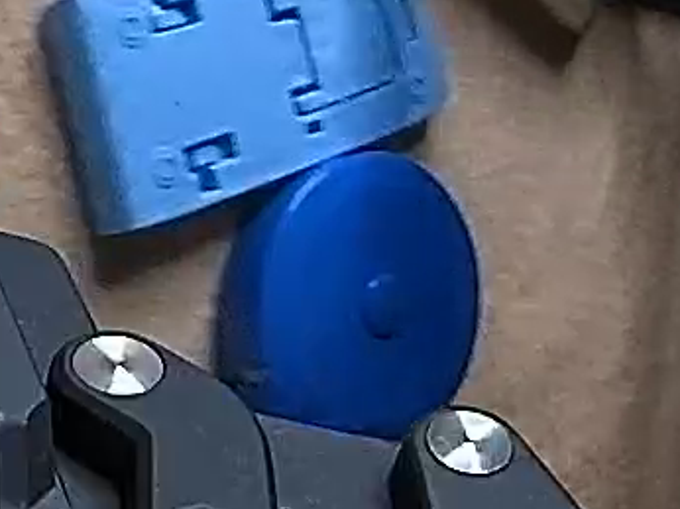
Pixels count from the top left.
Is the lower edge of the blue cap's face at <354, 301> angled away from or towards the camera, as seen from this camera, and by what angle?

4 degrees towards

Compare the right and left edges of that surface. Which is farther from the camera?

right

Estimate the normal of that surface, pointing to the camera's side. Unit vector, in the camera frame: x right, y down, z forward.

[0.64, -0.09, -0.76]

